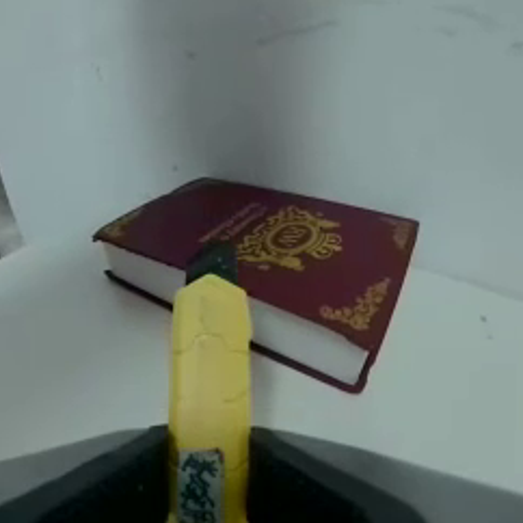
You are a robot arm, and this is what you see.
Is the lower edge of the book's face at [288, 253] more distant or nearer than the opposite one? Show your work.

Normal (right, down, forward): x=0.00, y=-0.84, z=-0.55
Result: nearer

